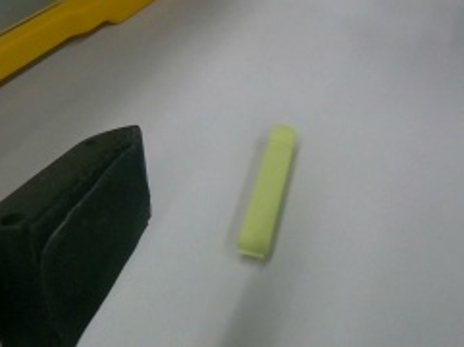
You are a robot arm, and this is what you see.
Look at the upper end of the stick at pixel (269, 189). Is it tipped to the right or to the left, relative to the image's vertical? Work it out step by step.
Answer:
Ends: upper (285, 126); lower (251, 257)
Result: to the right
